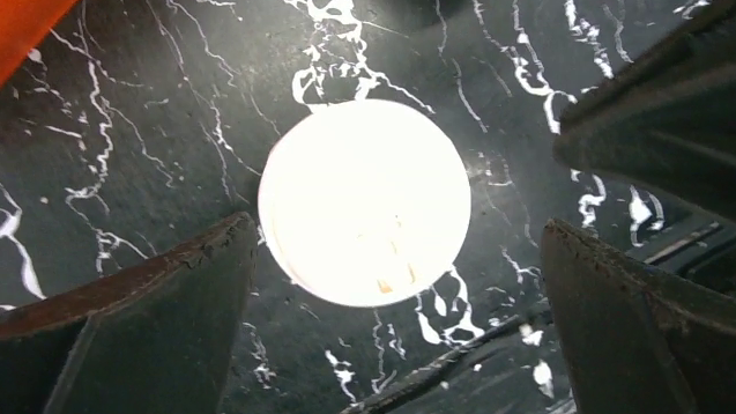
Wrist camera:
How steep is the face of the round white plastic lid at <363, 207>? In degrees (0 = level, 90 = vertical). 7 degrees
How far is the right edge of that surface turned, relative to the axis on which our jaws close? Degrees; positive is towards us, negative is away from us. -9
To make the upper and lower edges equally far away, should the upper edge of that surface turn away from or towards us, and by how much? Turn it away from us by 4 degrees
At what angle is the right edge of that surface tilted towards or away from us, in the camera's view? Away from us by 5 degrees
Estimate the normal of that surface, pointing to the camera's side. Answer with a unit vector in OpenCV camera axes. [0.09, 0.07, -0.99]
